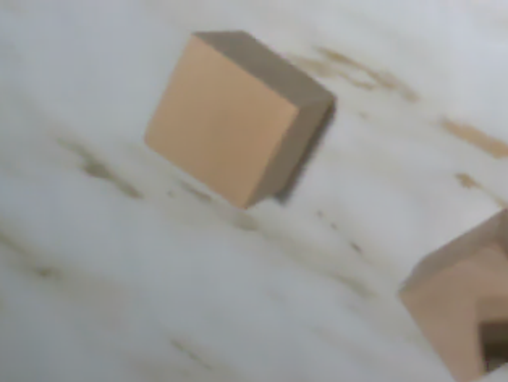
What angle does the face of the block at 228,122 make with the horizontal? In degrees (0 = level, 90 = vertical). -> 1°
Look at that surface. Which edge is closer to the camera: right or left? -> Right
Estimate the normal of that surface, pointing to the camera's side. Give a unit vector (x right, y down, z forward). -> (-0.42, 0.20, -0.88)
